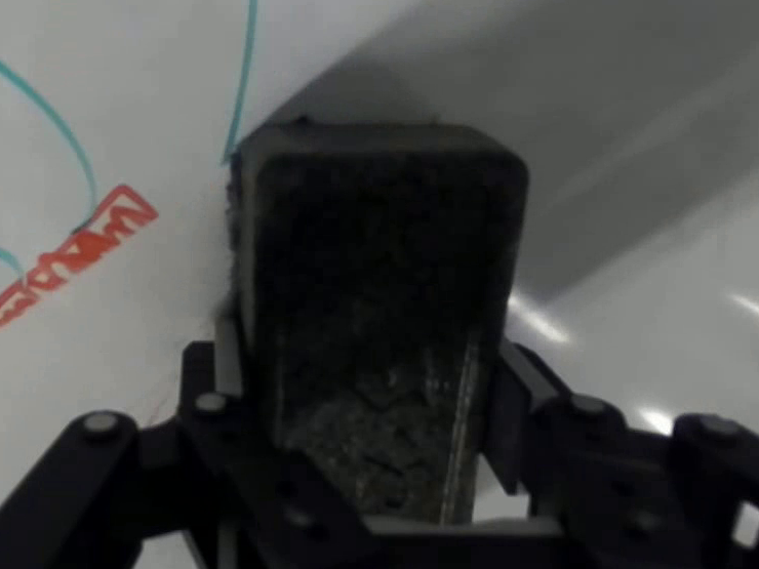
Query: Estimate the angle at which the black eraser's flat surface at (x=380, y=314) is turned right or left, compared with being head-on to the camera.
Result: 17 degrees right.
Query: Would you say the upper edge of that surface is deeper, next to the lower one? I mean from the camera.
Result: No.
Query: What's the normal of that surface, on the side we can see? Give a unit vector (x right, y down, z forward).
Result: (0.27, 0.32, -0.91)
